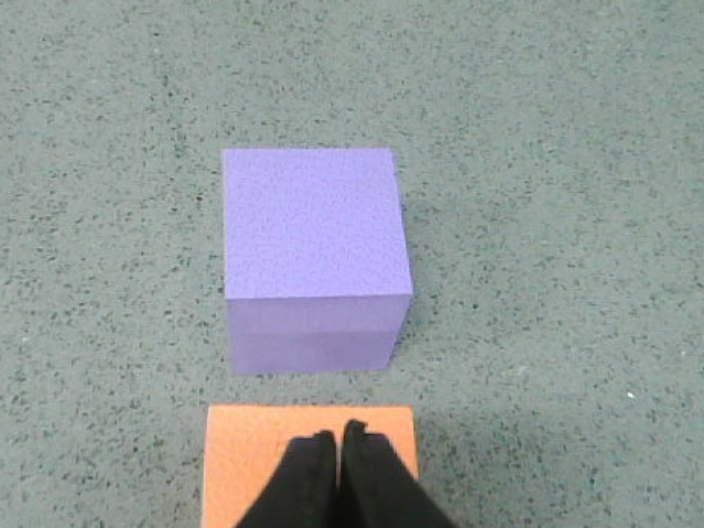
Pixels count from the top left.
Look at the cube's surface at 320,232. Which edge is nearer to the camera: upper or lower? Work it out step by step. Normal (right, down, forward): [0.08, -0.53, -0.84]
Result: lower
